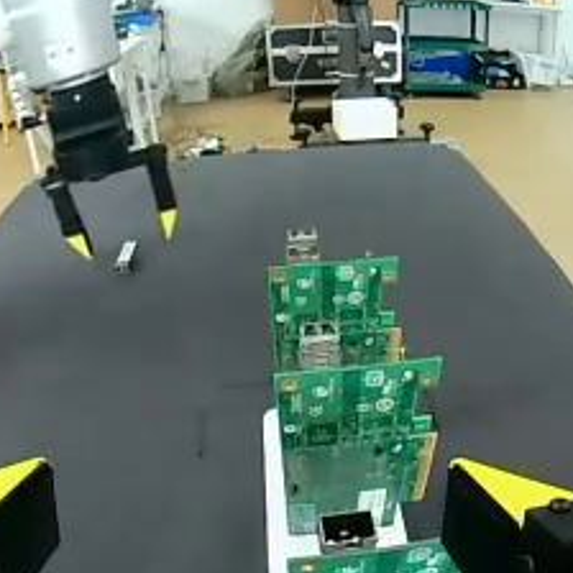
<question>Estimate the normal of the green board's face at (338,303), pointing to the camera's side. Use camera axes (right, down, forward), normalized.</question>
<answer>[0.07, 0.54, -0.84]</answer>
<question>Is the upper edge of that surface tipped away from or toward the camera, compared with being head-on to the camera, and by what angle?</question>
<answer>Toward by 35 deg</answer>
